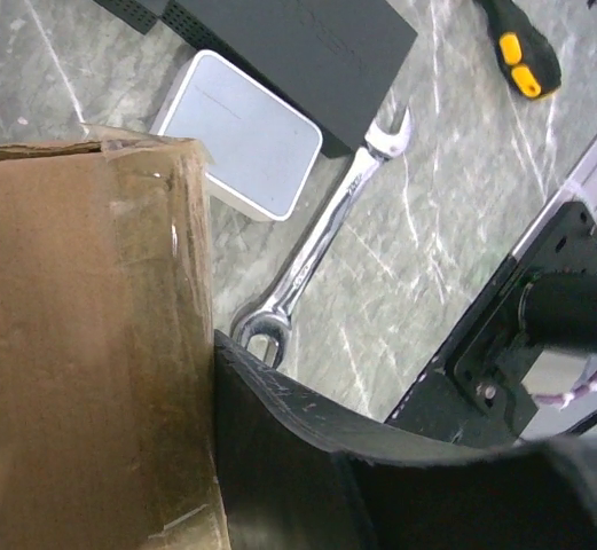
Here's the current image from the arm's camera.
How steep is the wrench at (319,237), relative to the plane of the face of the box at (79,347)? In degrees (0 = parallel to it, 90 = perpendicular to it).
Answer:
4°.
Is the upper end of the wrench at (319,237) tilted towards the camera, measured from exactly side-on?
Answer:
No.
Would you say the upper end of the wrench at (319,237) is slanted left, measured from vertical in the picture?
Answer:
No.
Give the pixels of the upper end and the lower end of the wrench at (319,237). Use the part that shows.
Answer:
(403,107) and (246,349)
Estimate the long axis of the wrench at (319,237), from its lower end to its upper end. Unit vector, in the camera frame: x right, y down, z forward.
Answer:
x=0.50, y=-0.82, z=0.30
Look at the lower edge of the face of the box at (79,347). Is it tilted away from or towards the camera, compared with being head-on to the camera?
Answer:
Away.
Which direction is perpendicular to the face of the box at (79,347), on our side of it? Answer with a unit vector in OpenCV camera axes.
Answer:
x=0.51, y=0.07, z=-0.86
